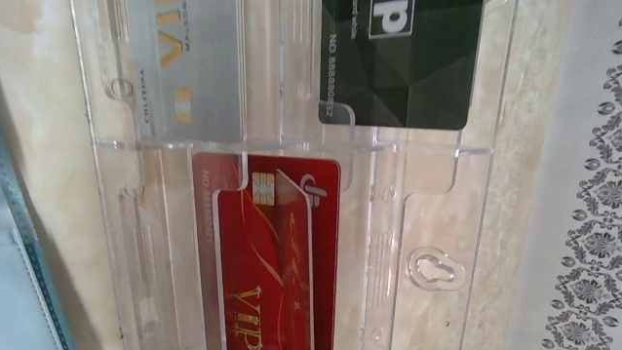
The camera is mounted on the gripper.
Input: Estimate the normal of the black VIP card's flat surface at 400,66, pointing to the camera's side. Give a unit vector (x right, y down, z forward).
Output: x=-0.59, y=0.12, z=-0.80
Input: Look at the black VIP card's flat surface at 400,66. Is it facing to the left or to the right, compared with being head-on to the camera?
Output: to the left
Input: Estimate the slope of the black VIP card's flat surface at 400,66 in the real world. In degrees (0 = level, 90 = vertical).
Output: 77°
